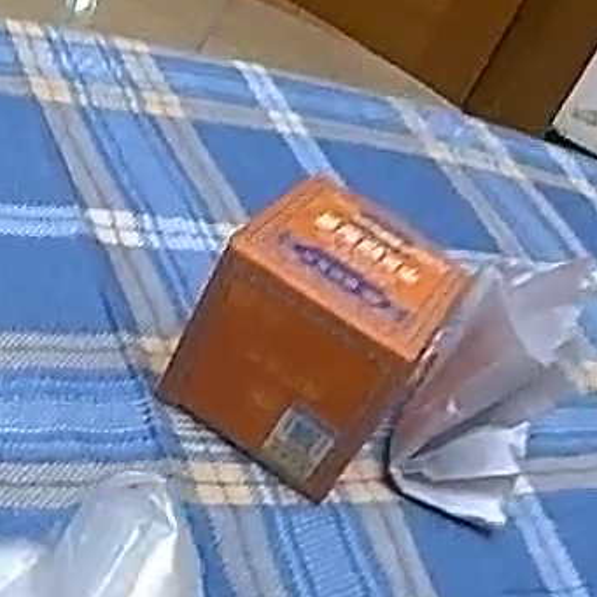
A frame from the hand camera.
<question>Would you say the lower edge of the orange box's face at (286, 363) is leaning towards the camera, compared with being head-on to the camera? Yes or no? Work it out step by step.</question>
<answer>Normal (right, down, forward): (-0.34, 0.38, -0.86)
Result: No</answer>
